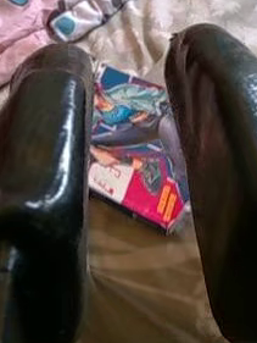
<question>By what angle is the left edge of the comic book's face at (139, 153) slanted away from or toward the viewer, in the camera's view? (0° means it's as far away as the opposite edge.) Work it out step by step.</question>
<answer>Normal (right, down, forward): [-0.13, -0.62, -0.77]
Result: Away by 8°.</answer>
